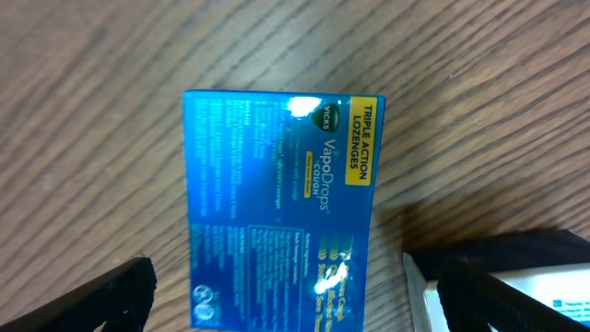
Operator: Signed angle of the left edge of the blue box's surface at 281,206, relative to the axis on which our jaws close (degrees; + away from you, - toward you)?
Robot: 5
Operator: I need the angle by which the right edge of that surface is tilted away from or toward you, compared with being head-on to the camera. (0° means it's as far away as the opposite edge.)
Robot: 8° toward.
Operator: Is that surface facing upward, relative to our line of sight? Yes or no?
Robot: No.
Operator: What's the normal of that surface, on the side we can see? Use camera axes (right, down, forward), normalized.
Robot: (-0.08, 0.18, -0.98)
